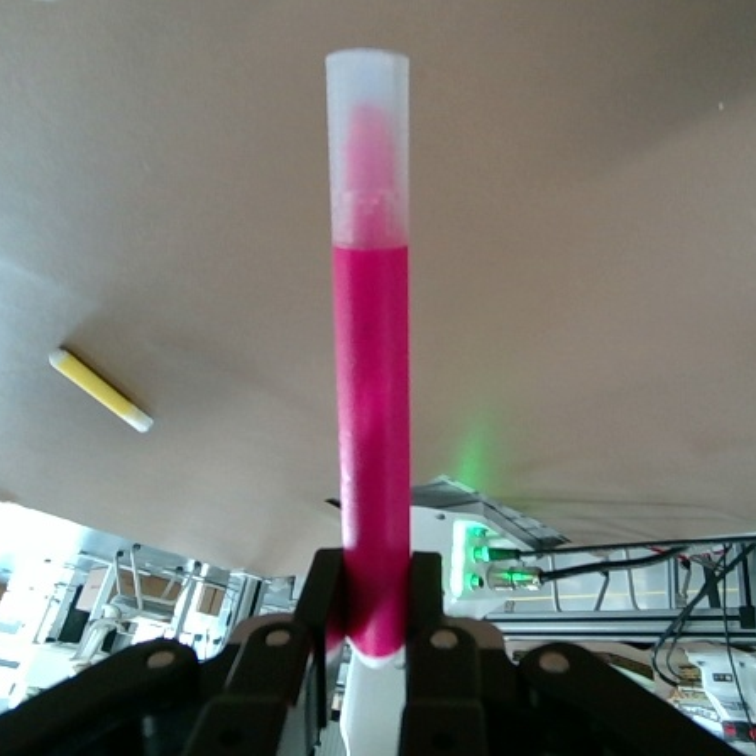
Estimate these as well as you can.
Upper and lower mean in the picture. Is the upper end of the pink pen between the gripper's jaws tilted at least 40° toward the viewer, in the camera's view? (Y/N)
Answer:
N
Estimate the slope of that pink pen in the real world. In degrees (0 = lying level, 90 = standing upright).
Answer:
43°
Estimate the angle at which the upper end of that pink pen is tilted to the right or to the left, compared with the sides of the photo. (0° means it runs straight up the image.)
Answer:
1° to the left
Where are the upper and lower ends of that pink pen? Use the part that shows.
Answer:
[366, 50] and [376, 664]
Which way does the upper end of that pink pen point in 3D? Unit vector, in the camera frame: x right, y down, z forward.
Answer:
(-0.02, -0.95, -0.30)
